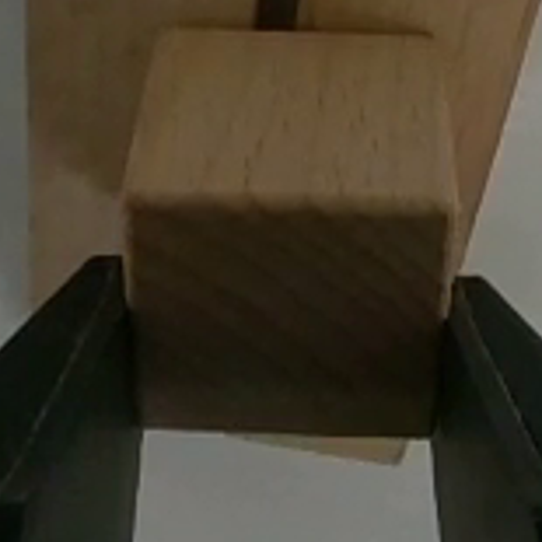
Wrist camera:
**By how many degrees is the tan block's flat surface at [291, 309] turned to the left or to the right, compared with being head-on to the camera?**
3 degrees to the left

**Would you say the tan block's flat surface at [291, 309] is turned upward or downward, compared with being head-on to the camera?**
Downward

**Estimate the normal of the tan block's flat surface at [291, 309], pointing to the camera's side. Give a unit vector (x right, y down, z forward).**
[-0.05, 0.64, -0.77]

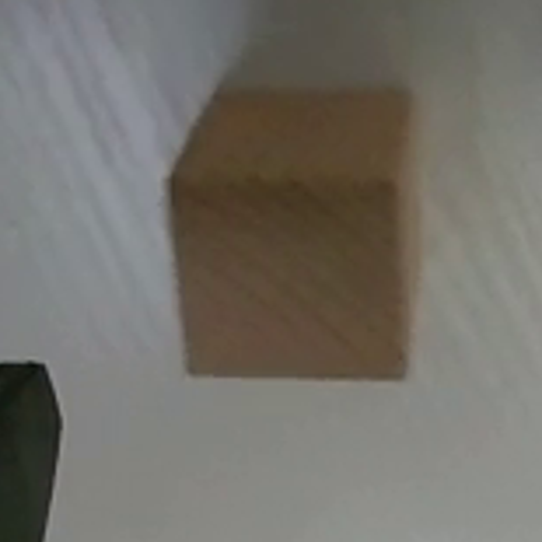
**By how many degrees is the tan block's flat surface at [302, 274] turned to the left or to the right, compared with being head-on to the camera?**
9 degrees to the left

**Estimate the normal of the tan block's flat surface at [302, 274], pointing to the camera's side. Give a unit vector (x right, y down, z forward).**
[-0.15, 0.48, -0.87]

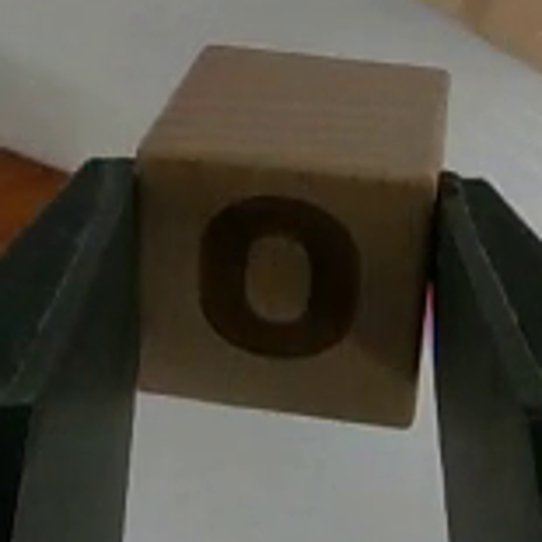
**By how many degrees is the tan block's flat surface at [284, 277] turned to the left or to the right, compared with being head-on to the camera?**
8 degrees to the left

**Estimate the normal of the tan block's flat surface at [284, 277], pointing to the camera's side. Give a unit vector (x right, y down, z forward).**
[-0.14, 0.48, -0.87]

